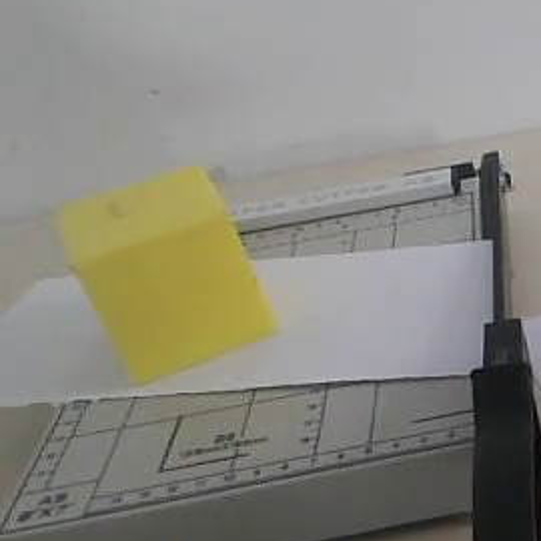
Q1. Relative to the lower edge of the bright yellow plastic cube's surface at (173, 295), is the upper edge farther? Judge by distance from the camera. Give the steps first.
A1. Normal (right, down, forward): (0.24, 0.37, -0.90)
Result: no

